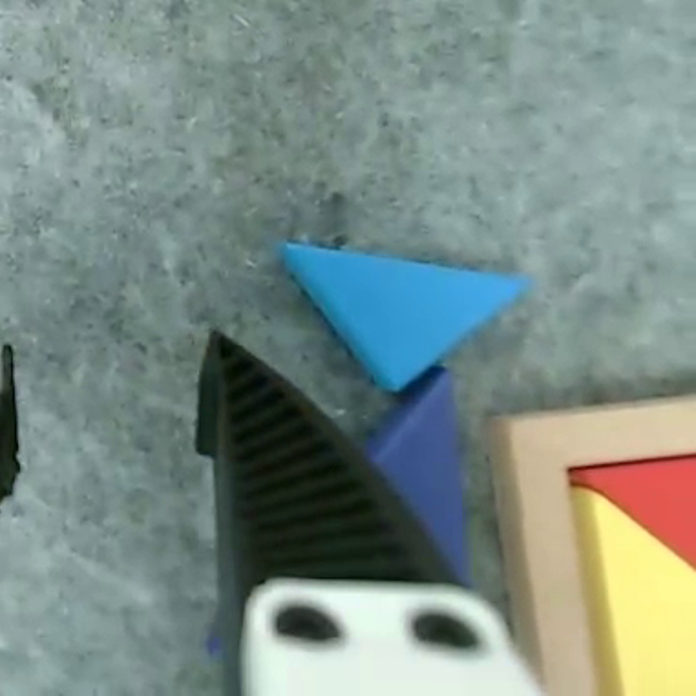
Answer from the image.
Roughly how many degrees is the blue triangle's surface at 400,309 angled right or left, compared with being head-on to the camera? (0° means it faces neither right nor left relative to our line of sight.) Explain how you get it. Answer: Normal (right, down, forward): x=0.31, y=-0.02, z=-0.95
Result: 22 degrees right
